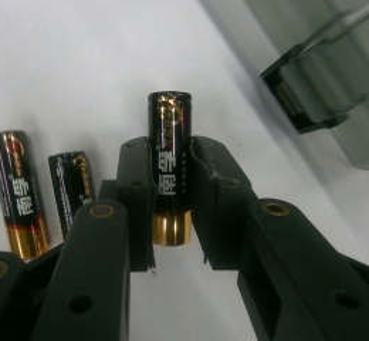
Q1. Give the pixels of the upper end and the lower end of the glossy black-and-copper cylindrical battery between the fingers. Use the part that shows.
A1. [167, 91] and [172, 245]

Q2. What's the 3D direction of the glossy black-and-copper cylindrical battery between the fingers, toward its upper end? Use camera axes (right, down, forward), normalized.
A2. (-0.03, -0.99, -0.14)

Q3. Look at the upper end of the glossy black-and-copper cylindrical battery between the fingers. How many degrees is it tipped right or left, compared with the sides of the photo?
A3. left by 2°

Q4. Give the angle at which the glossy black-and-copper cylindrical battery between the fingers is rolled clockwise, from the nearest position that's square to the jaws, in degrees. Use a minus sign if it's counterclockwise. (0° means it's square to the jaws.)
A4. -3

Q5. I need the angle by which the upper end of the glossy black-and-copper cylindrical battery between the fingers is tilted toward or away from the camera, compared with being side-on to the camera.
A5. toward the camera by 8°

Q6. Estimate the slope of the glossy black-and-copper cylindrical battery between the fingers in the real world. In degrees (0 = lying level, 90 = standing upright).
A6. 5°

